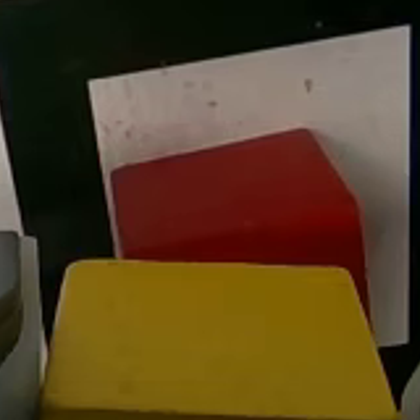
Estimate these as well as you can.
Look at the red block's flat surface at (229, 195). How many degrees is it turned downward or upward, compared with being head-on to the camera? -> 66 degrees up.
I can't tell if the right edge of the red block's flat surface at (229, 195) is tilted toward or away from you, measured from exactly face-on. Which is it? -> Toward.
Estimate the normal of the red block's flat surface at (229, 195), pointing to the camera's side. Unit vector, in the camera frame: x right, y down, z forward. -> [-0.11, -0.91, -0.41]
